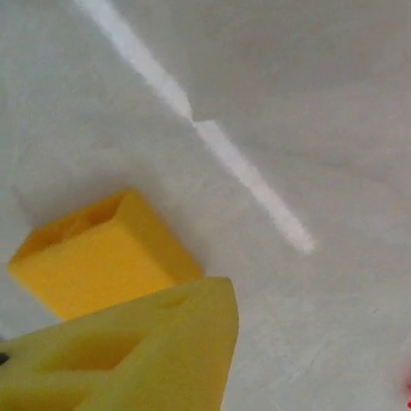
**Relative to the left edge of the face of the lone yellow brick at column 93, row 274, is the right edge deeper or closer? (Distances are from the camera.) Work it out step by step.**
Normal (right, down, forward): x=-0.13, y=0.54, z=-0.83
Result: closer

